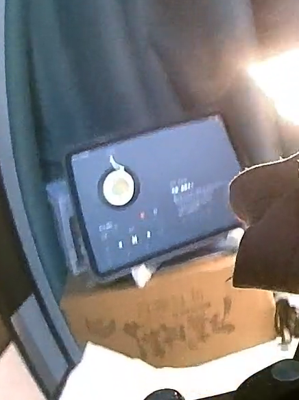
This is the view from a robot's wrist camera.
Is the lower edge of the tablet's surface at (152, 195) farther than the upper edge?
No.
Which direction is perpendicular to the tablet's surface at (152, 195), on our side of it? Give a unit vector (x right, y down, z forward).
x=-0.05, y=-0.39, z=-0.92
